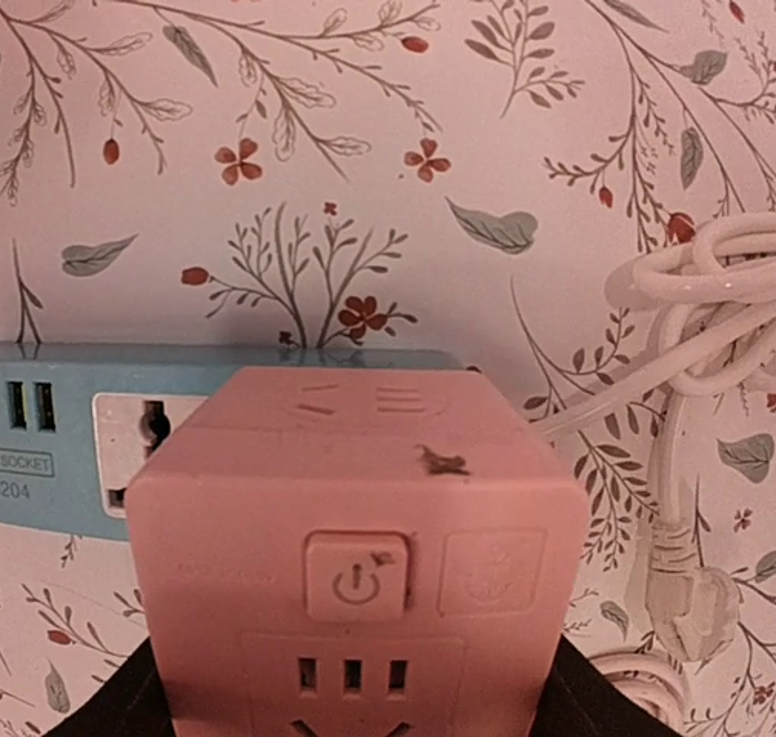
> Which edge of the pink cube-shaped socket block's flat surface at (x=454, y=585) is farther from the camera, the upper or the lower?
lower
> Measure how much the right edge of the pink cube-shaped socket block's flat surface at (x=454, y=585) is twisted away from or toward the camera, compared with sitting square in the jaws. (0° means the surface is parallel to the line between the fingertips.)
2 degrees toward
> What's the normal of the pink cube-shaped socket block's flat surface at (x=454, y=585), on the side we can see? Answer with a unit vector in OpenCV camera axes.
x=0.05, y=0.20, z=-0.98
